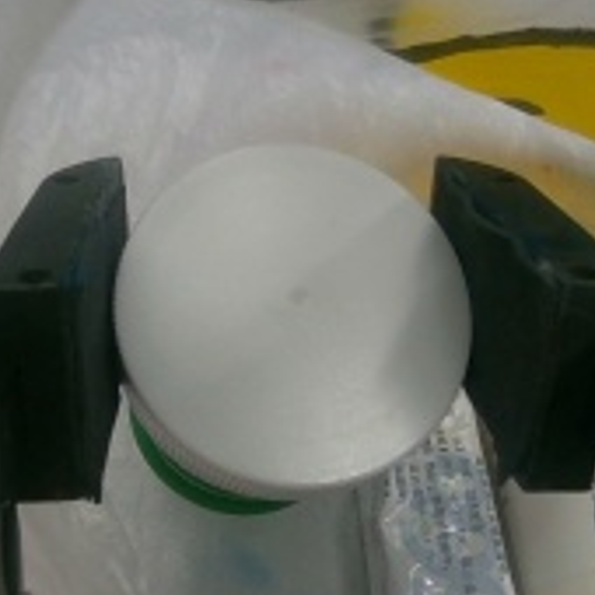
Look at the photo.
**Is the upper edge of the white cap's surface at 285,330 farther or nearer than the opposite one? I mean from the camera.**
Farther.

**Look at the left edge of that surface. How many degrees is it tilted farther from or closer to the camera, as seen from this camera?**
8 degrees closer.

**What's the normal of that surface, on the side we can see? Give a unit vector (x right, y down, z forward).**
(0.14, -0.32, -0.94)

